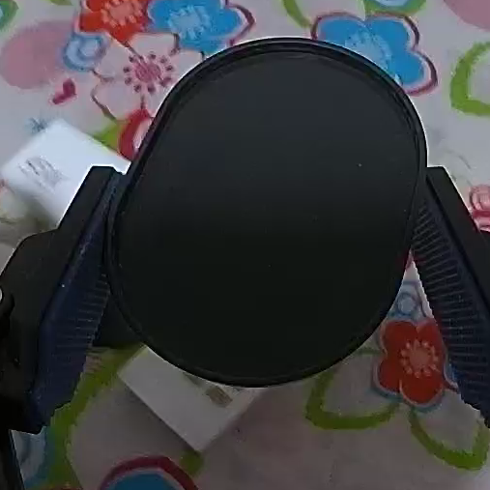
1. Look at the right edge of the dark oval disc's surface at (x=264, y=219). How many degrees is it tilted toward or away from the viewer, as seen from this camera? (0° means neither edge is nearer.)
4 deg toward the viewer
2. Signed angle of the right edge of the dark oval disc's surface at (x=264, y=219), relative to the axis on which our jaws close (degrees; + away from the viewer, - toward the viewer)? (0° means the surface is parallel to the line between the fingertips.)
-4
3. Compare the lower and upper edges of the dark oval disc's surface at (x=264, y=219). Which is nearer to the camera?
The lower edge
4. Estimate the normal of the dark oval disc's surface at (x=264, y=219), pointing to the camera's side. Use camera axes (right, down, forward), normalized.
(-0.09, -0.33, -0.94)
